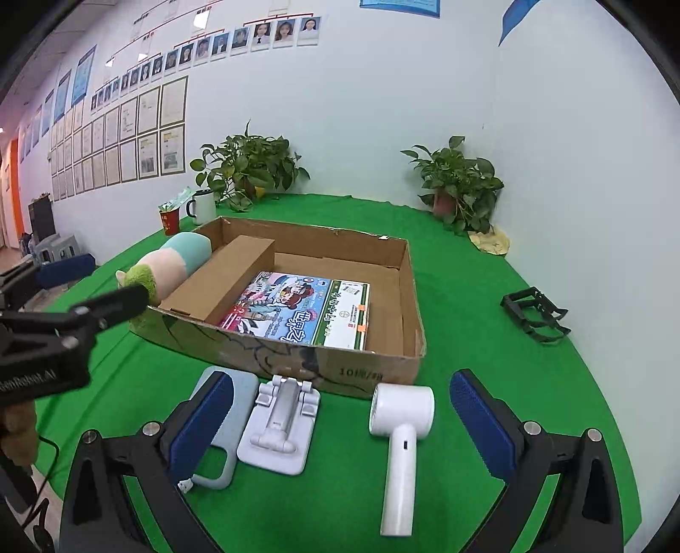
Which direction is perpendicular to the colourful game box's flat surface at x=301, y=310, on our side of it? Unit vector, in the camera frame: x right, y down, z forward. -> x=0.05, y=-0.86, z=-0.50
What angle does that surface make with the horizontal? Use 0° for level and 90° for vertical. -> 3°
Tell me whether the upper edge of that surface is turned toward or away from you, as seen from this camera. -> away from me
